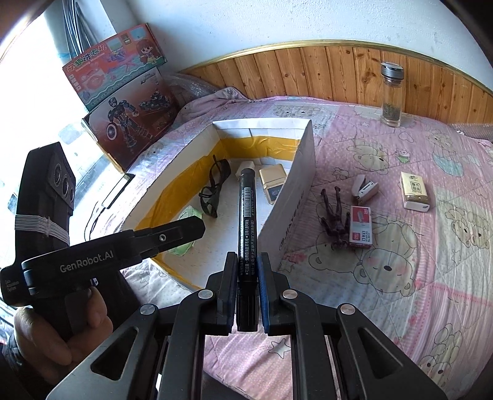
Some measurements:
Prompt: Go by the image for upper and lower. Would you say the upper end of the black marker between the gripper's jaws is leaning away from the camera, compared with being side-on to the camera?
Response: Yep

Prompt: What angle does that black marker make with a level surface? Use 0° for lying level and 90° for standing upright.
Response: 4°

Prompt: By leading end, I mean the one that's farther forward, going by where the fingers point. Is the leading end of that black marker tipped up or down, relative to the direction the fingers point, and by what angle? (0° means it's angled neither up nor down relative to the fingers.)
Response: 41° up

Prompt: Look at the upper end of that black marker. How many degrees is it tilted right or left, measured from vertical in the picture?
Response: 0°

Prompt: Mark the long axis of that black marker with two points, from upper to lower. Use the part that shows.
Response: column 247, row 168 and column 247, row 331

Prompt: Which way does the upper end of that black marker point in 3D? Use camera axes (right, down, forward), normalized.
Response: (0.01, -0.80, 0.60)

